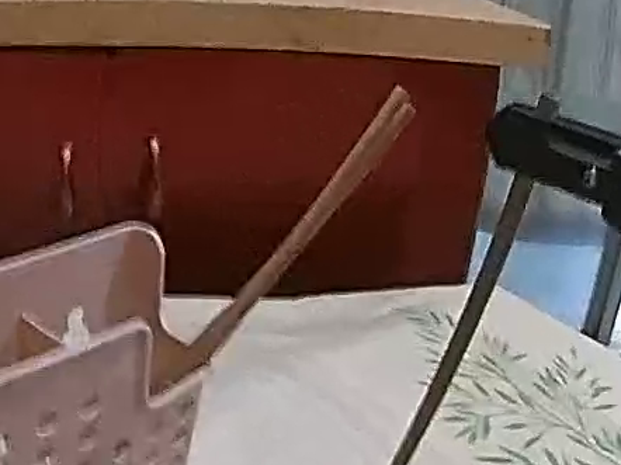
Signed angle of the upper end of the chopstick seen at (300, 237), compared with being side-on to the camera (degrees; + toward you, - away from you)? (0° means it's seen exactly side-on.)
8
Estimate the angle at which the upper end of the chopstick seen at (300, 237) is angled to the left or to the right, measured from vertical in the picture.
right by 40°
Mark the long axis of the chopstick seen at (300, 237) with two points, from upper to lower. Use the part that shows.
(410, 96) and (180, 372)
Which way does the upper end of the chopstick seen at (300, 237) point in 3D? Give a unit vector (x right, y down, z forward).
(0.66, -0.74, -0.12)
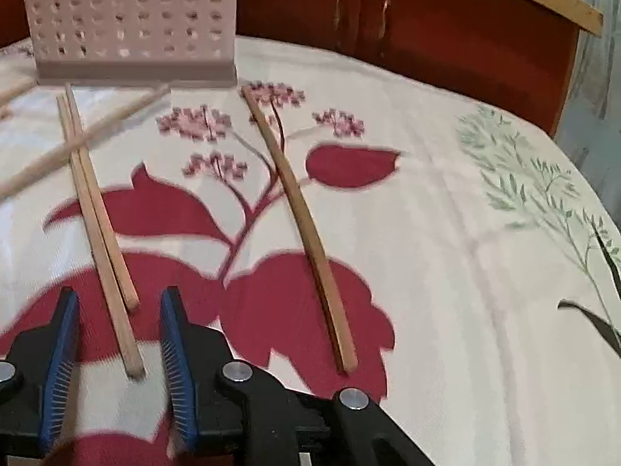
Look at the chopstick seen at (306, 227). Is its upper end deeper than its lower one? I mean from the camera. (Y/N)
Y
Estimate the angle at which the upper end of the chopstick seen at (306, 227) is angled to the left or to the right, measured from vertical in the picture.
left by 20°
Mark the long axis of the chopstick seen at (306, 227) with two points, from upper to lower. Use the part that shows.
(244, 85) and (351, 373)
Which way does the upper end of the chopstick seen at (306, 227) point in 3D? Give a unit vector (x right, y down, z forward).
(-0.27, -0.67, 0.70)
